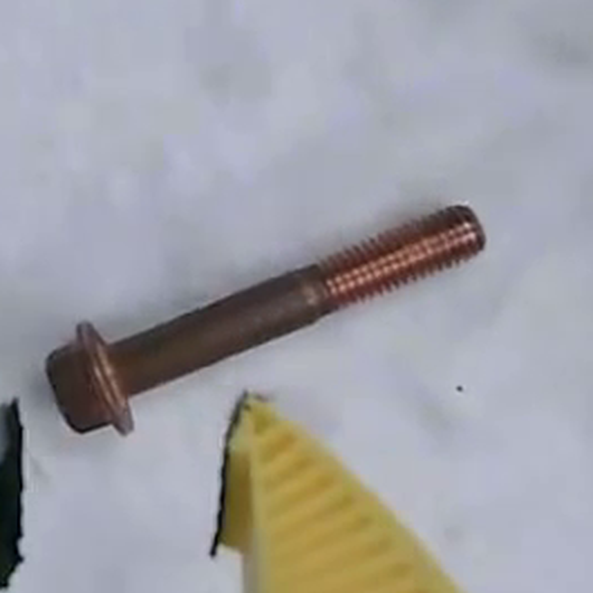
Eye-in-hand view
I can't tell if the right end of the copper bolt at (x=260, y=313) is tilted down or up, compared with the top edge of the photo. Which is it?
up
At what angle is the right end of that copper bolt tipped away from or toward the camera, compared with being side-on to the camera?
0 degrees
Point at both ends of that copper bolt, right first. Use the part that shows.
(x=480, y=222) and (x=55, y=399)
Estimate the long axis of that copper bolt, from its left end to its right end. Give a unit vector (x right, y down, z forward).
(0.92, -0.39, 0.04)
